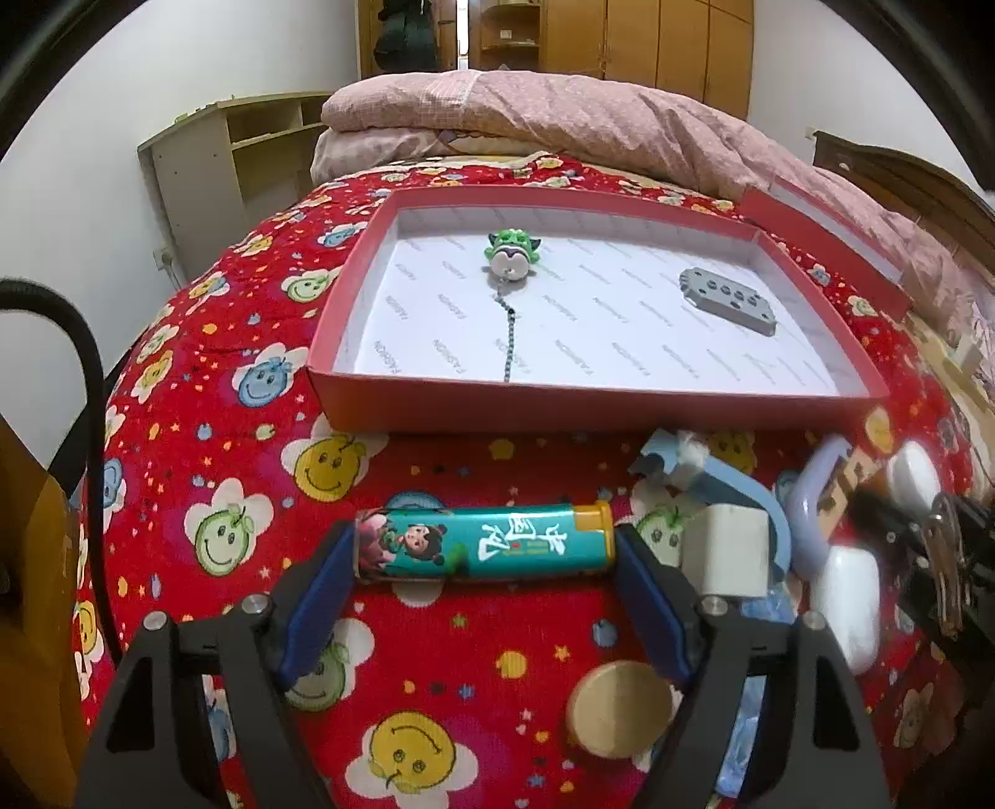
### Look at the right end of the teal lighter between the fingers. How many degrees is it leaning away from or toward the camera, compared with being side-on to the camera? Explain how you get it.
Ends: right (613, 537); left (355, 544)
Axis, left to right (right, down, forward): x=1.00, y=-0.02, z=0.06
Result: away by 1°

